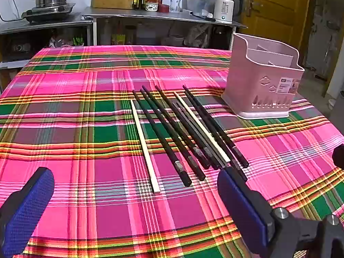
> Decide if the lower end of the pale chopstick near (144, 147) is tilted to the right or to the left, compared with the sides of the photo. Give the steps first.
Ends: lower (157, 193); upper (131, 100)
Result: Right
